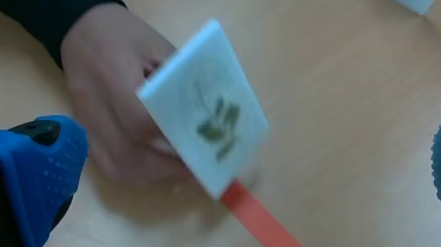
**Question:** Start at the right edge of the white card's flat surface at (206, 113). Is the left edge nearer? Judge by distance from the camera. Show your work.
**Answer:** Normal (right, down, forward): x=0.76, y=0.23, z=-0.61
Result: Yes.

